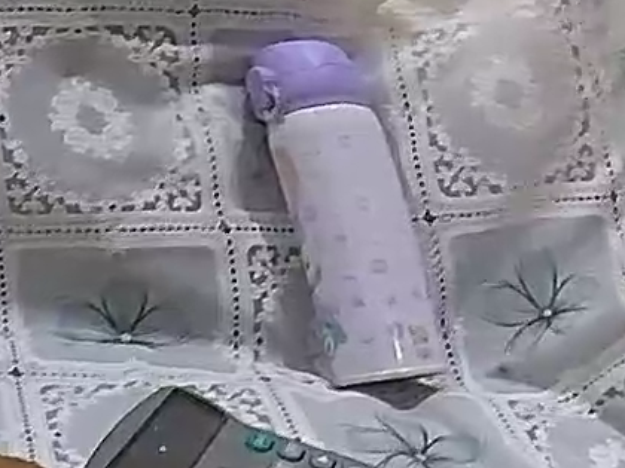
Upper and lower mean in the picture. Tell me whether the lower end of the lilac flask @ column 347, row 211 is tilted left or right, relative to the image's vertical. Right
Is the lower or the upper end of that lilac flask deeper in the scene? The upper end
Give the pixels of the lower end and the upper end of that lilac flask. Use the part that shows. column 395, row 386 and column 287, row 41
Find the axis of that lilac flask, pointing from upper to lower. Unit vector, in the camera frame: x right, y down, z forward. x=0.23, y=0.96, z=-0.17
